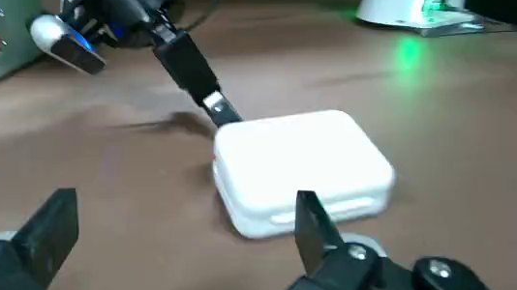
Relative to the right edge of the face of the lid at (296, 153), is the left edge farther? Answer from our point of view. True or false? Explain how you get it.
Normal (right, down, forward): (0.10, -0.70, -0.71)
Result: False

